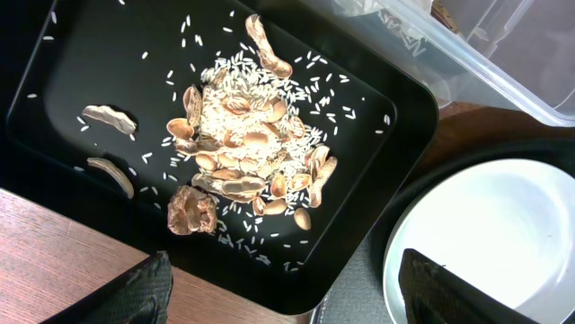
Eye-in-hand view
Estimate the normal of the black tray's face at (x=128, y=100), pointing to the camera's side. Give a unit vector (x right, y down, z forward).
[0.07, 0.21, -0.97]
